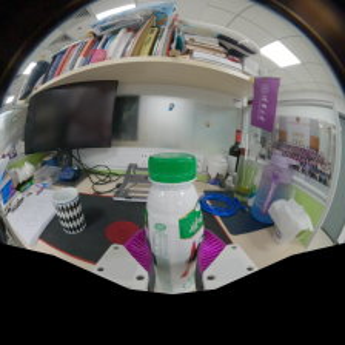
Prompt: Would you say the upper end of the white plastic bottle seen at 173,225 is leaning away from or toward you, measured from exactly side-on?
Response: Toward me.

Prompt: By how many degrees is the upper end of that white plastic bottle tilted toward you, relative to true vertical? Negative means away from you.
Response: -10

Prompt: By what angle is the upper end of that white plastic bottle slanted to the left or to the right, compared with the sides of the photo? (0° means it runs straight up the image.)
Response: To the left by 3°.

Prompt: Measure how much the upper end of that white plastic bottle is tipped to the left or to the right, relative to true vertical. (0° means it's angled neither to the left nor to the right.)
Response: To the left by 9°.

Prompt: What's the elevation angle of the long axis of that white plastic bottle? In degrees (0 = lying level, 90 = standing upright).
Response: 77°.

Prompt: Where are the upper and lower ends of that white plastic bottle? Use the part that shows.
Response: 170,153 and 177,293

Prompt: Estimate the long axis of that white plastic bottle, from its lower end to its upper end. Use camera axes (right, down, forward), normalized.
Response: x=-0.05, y=-0.99, z=-0.13

